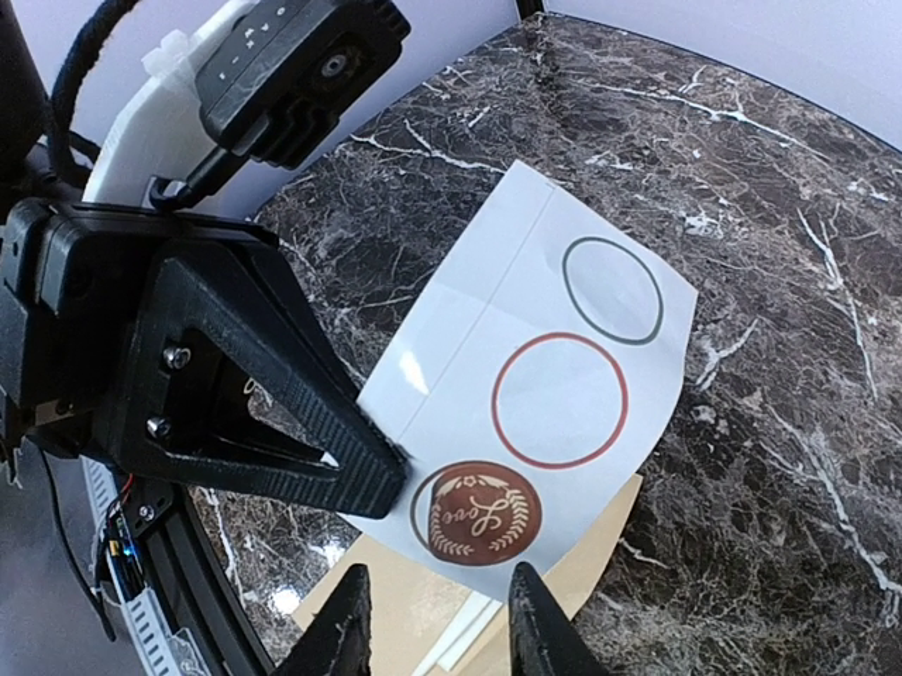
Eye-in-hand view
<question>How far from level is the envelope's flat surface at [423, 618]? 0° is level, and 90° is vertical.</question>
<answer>1 deg.</answer>
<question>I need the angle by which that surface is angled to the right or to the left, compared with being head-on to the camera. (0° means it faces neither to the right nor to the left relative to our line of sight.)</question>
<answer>To the left by 20 deg.</answer>
